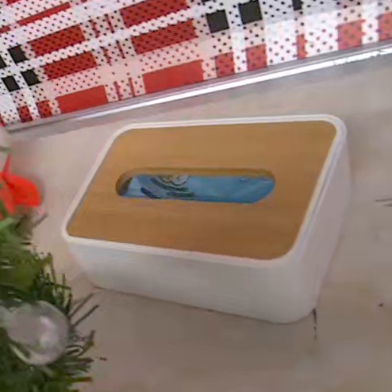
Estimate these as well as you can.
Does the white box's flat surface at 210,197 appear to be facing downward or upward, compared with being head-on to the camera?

Upward

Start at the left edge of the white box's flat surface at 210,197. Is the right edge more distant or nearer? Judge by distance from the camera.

Nearer

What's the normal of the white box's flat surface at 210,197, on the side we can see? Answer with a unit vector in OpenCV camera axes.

(-0.26, -0.69, -0.68)

